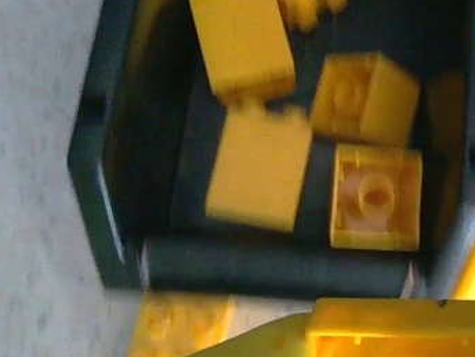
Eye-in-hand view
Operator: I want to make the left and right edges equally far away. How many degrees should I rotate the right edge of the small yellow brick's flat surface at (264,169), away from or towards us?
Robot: turn it 4° away from us
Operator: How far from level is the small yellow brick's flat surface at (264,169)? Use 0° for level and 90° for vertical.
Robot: 1°
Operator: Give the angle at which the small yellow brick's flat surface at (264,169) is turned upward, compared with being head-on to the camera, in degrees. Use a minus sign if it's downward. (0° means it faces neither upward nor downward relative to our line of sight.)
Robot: 8
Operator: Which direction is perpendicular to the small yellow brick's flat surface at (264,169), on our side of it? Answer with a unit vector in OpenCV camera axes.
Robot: x=-0.11, y=-0.12, z=-0.99
